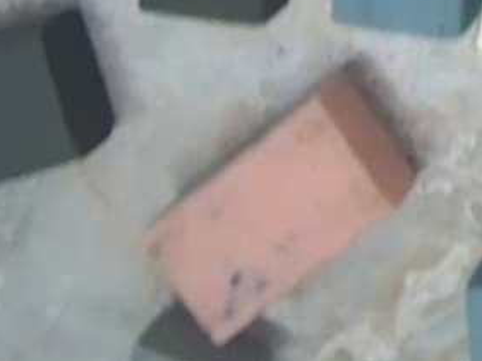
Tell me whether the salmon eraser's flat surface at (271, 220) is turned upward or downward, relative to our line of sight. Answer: Down
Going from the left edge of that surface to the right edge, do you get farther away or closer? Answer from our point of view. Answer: Closer
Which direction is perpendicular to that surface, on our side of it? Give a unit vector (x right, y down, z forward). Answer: [-0.51, 0.49, -0.71]
